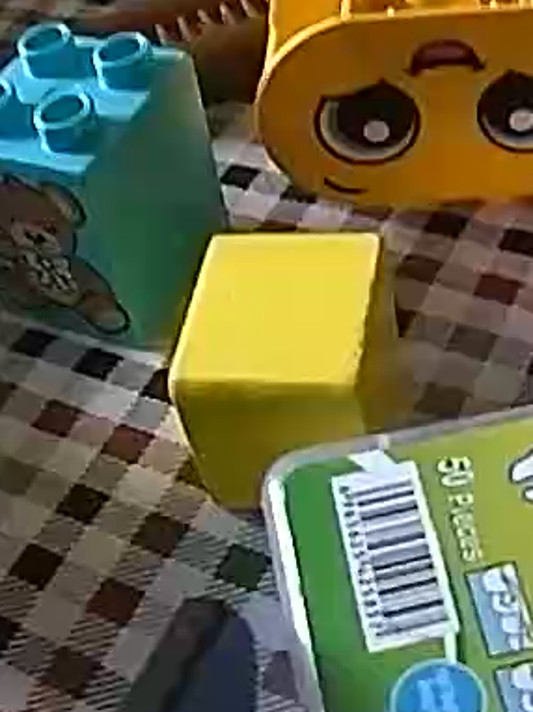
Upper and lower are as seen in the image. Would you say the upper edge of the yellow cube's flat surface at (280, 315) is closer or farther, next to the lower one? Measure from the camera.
Farther.
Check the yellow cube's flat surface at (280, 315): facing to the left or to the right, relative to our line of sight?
Left.
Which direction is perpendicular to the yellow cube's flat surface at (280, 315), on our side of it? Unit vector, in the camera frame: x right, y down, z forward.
x=-0.19, y=-0.66, z=-0.72
